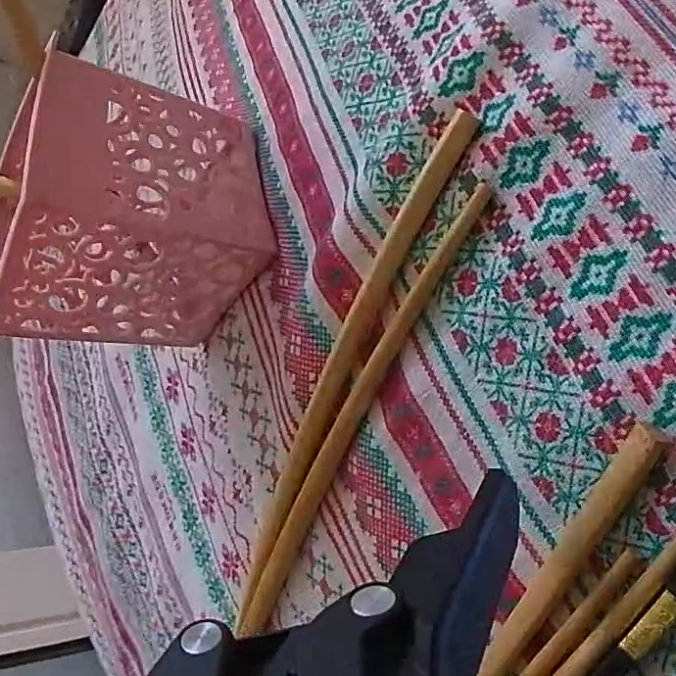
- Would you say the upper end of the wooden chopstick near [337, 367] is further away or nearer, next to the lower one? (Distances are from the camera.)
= nearer
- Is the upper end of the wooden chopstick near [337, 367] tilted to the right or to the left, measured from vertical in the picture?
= to the right
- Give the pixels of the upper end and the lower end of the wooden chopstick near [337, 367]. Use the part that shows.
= [472, 114] and [239, 633]
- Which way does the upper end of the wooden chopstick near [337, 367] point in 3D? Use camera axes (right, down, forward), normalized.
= [0.40, -0.82, -0.40]
